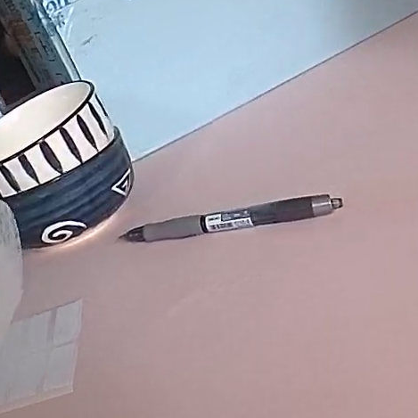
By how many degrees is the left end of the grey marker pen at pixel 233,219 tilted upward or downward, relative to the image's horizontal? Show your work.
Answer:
Ends: left 122,237; right 343,202
Result: down by 9 degrees
